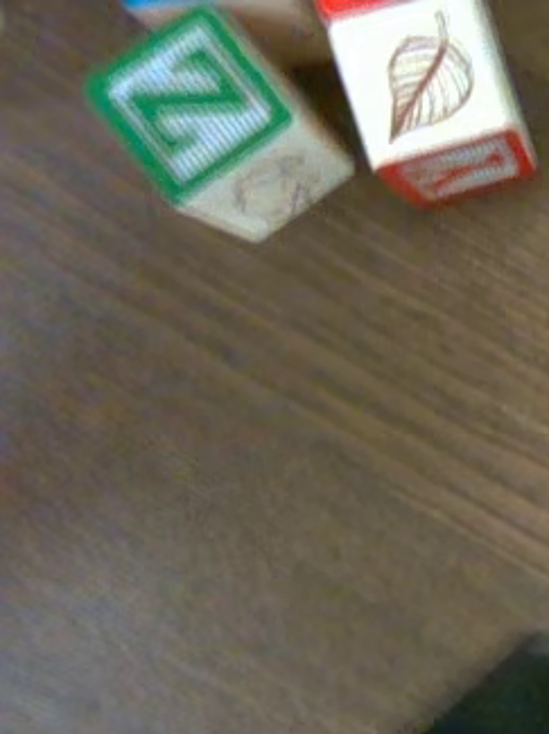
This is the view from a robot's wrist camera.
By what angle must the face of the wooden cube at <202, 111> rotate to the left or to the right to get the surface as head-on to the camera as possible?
Turn it to the right by 28 degrees
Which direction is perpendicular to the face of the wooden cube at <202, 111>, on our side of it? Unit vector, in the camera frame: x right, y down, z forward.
x=-0.41, y=-0.04, z=-0.91
